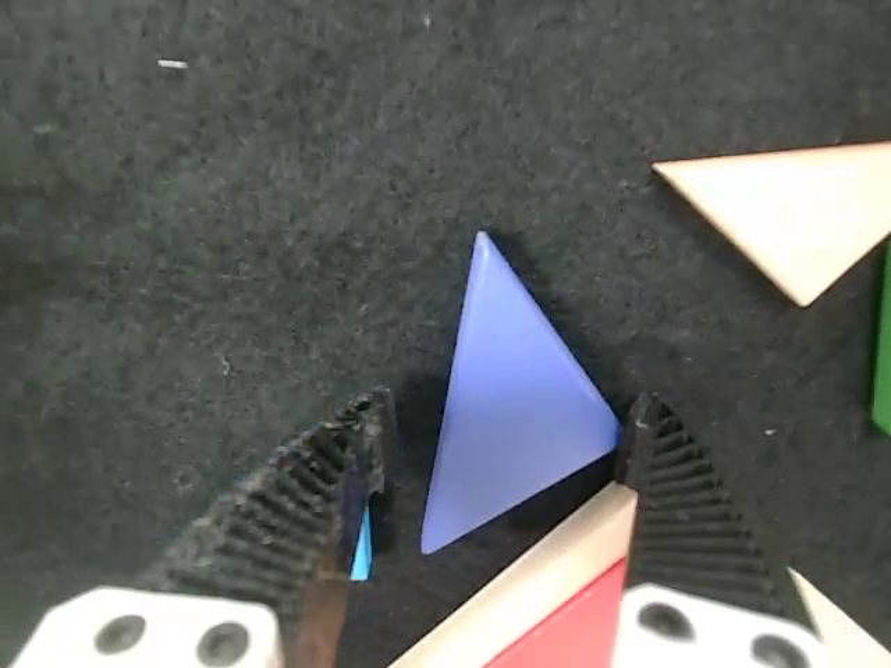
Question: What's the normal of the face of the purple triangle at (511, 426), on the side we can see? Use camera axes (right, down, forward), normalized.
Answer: (-0.02, 0.33, -0.94)

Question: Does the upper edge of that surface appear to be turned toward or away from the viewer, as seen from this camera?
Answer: toward the viewer

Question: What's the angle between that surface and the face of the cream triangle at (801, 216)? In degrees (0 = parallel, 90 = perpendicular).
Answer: 4°

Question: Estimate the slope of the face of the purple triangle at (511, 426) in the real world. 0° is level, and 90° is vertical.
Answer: 2°

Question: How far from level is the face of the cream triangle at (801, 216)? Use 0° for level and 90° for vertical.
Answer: 6°

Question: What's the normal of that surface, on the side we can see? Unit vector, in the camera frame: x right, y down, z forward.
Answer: (-0.05, 0.27, -0.96)

